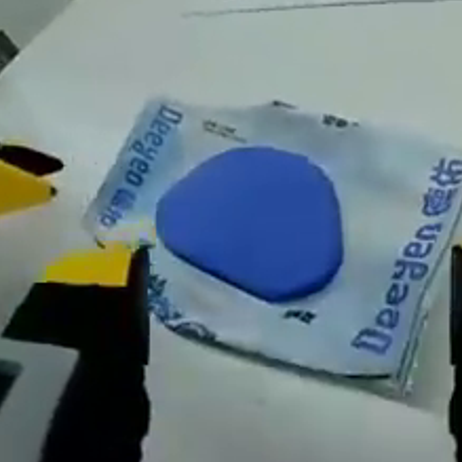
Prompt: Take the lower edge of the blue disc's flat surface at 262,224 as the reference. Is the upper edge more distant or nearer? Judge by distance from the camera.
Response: more distant

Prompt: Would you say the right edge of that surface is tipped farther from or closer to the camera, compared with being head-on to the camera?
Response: closer to the camera

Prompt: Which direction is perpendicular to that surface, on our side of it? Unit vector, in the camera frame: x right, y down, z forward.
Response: [-0.52, -0.42, -0.74]

